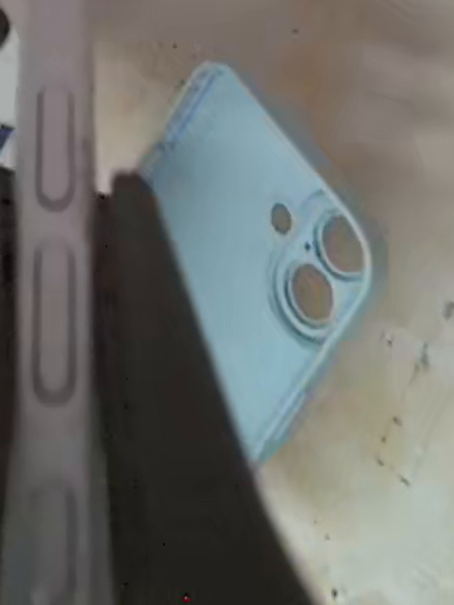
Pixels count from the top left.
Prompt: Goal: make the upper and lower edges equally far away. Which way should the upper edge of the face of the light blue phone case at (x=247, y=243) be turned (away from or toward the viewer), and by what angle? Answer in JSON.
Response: {"turn": "away", "degrees": 5}

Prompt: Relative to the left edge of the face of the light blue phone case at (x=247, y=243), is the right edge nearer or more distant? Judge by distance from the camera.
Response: Nearer.

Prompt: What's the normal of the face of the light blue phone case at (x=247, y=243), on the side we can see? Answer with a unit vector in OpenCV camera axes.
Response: (-0.49, 0.11, -0.86)

